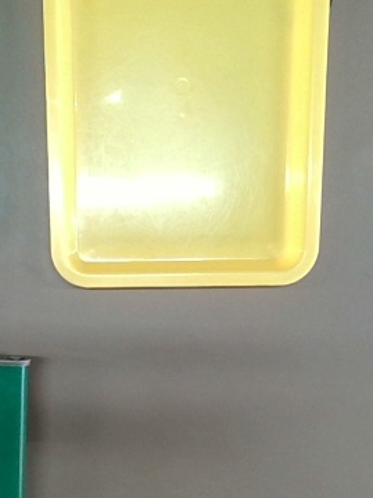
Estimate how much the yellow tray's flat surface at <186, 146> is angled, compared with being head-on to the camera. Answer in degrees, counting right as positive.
8

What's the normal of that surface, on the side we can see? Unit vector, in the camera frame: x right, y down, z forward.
(0.14, 0.00, -0.99)

